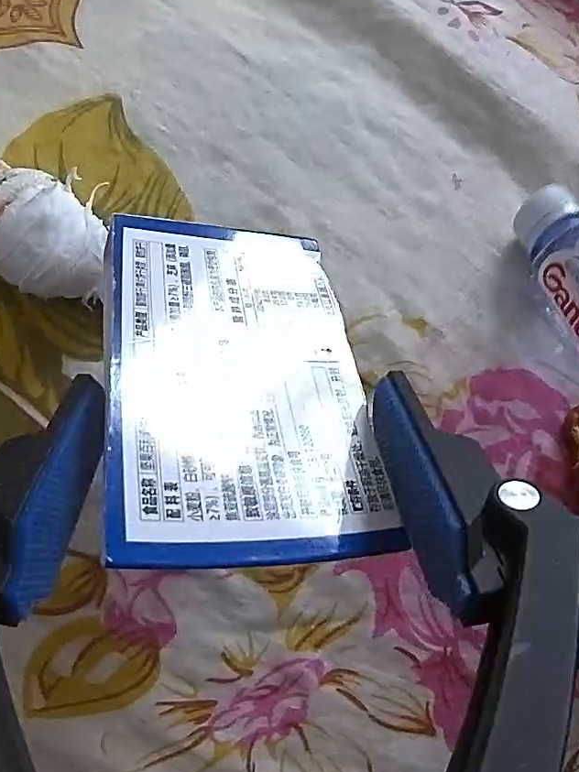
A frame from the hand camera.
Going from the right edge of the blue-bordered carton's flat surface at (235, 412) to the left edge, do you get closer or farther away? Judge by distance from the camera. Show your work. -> Normal (right, down, forward): [0.31, -0.49, -0.82]
Result: Closer
